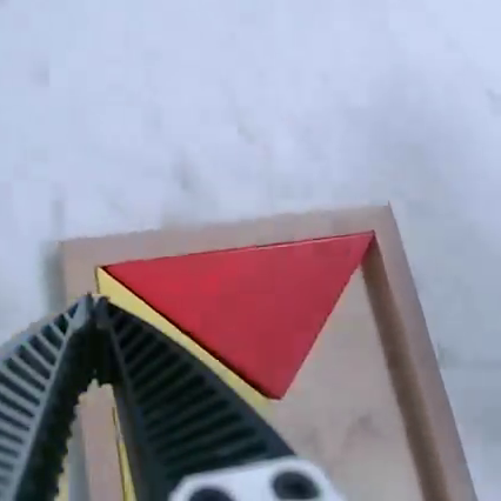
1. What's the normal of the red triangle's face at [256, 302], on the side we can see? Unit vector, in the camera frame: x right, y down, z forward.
x=0.38, y=-0.25, z=-0.89
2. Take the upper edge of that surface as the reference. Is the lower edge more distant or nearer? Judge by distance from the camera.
Nearer.
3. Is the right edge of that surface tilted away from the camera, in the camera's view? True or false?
True.
